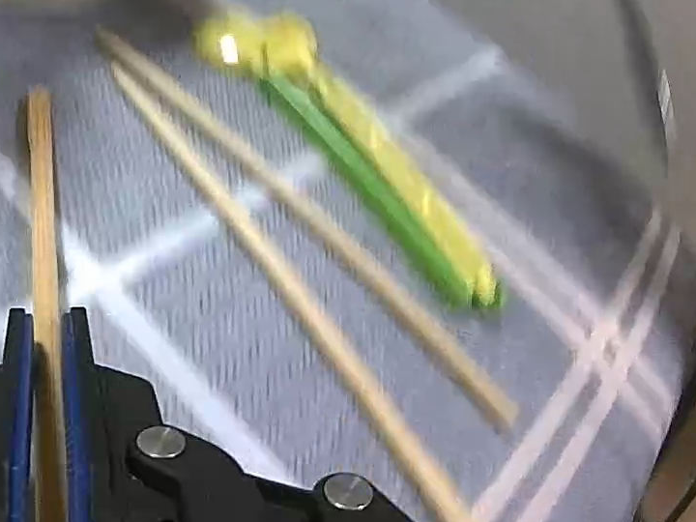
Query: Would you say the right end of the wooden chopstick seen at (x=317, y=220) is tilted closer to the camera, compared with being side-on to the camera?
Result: yes
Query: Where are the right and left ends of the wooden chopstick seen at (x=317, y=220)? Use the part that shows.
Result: (x=513, y=425) and (x=97, y=32)
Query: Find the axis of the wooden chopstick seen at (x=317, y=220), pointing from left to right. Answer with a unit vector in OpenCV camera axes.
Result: x=0.73, y=0.68, z=-0.11
